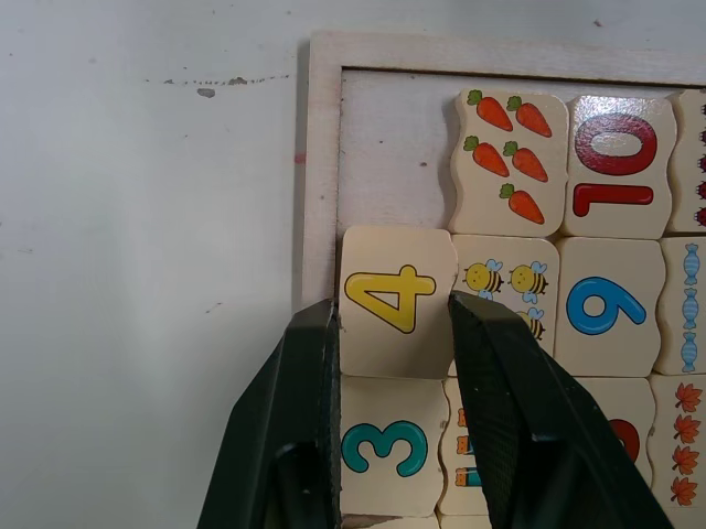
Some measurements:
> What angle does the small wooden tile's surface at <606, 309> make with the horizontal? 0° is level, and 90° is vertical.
1°
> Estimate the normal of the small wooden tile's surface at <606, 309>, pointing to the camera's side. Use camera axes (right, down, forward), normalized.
[0.04, 0.04, -1.00]
